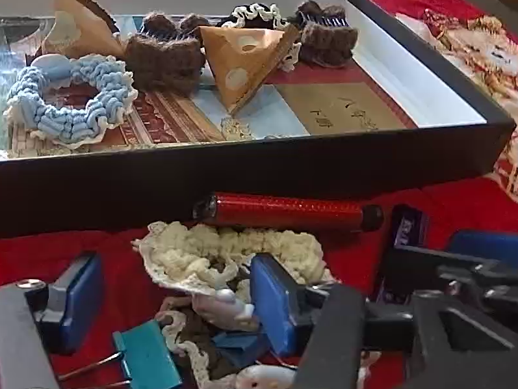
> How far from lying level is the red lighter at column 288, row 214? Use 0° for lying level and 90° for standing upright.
8 degrees
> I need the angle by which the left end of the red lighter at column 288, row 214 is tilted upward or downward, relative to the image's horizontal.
up by 4 degrees
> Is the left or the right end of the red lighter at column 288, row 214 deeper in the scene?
right
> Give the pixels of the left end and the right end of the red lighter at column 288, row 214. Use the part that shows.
column 193, row 207 and column 383, row 219
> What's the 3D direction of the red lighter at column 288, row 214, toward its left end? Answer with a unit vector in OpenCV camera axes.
[-0.90, -0.08, -0.44]
